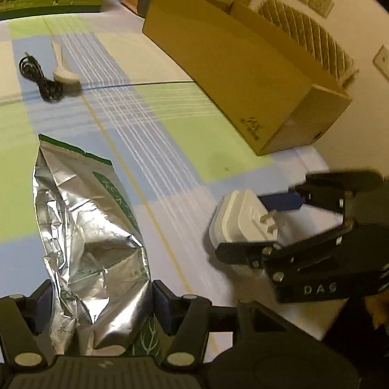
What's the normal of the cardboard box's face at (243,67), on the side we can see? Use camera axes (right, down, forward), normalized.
x=-0.76, y=0.25, z=-0.60

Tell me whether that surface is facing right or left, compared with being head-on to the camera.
Left.

